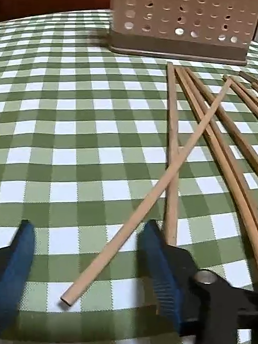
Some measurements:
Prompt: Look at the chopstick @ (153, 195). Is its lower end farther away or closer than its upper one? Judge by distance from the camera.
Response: Closer

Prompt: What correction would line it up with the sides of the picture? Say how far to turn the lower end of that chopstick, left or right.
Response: Turn it right by 37 degrees

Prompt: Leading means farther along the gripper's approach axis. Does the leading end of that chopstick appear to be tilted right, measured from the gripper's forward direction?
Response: Yes

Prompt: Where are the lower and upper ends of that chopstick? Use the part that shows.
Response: (64, 302) and (231, 80)

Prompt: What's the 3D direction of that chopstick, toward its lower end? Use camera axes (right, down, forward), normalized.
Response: (-0.54, 0.59, -0.61)

